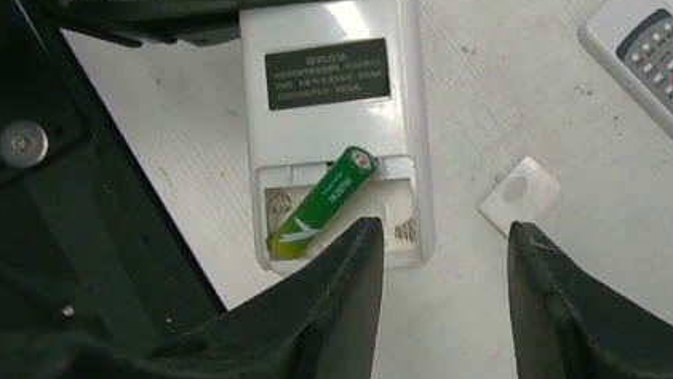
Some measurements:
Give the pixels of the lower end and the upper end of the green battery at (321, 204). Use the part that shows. (274, 259) and (367, 151)
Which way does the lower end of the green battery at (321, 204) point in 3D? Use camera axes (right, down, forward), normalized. [-0.59, 0.69, 0.42]
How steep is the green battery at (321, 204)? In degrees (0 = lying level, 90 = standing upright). 20°
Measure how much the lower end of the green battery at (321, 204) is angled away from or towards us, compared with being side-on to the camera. Away from us by 27°
